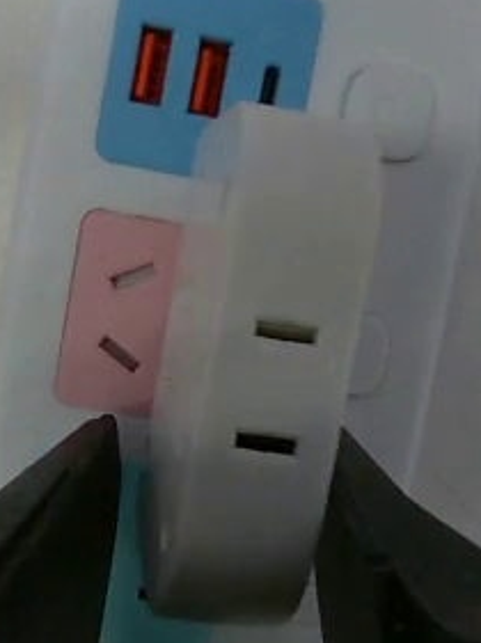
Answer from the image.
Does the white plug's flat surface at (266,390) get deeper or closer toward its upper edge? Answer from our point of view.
closer
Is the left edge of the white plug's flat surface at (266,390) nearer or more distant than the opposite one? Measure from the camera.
nearer
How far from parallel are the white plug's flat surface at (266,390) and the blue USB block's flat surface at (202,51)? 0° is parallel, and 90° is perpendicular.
11 degrees
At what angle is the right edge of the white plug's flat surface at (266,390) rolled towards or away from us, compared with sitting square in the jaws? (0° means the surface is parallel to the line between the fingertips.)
away by 9 degrees
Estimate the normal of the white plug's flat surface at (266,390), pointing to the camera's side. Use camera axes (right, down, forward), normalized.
(0.13, 0.17, -0.98)
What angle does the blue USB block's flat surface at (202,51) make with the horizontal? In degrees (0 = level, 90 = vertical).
6 degrees
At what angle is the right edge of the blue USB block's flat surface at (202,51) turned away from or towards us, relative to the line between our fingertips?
away by 5 degrees
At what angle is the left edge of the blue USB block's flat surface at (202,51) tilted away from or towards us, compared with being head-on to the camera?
towards by 2 degrees
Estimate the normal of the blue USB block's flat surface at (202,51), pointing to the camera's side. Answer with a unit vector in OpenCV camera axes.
(0.07, -0.01, -1.00)
